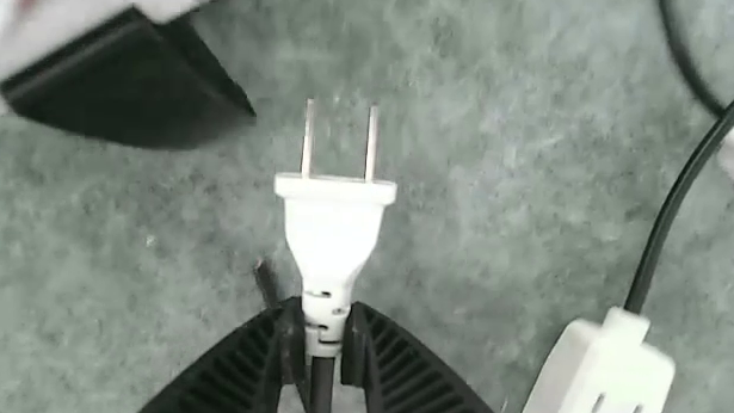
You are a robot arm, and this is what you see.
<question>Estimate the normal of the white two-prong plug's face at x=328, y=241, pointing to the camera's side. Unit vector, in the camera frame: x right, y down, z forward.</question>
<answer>x=0.00, y=0.38, z=-0.93</answer>
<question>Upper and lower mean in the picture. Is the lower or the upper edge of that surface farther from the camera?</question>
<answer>Lower.</answer>
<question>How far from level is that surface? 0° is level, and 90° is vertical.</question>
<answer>13 deg.</answer>
